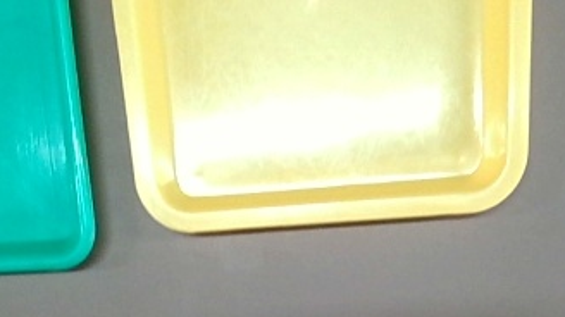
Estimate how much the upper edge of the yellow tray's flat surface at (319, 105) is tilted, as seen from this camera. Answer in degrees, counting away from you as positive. 8
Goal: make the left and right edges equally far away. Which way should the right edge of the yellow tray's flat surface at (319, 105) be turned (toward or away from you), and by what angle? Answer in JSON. {"turn": "away", "degrees": 1}
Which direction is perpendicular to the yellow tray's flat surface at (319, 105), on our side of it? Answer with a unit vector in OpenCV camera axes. x=-0.07, y=-0.08, z=-0.99
